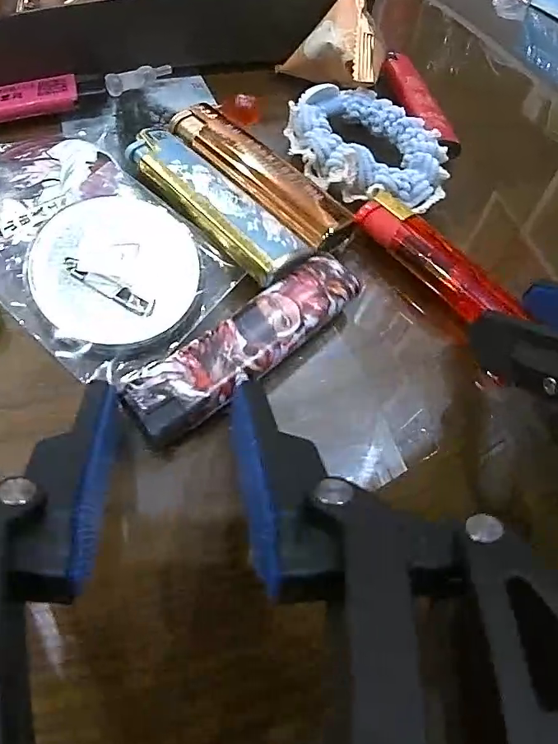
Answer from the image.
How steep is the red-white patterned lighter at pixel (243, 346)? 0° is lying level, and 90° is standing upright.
1 degree

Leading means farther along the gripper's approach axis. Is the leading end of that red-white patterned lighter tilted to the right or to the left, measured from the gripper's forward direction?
right

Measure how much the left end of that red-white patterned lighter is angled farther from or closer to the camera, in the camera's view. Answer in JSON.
{"direction": "closer", "degrees": 25}

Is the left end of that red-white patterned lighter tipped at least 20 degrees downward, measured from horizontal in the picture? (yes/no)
yes

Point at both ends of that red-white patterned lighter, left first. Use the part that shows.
(135, 423) and (348, 264)

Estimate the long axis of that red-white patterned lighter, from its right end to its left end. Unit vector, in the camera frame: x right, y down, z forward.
x=-0.71, y=0.57, z=-0.41

